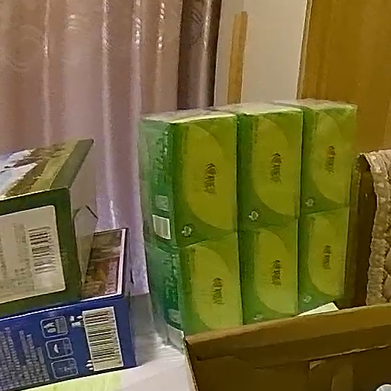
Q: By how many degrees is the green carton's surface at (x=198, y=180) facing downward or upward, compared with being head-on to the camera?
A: down by 11°
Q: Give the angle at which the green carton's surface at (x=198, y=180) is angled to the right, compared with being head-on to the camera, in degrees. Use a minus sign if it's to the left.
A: 24
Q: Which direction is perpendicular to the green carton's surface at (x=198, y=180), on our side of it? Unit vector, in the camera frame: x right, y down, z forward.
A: [0.40, 0.19, -0.90]
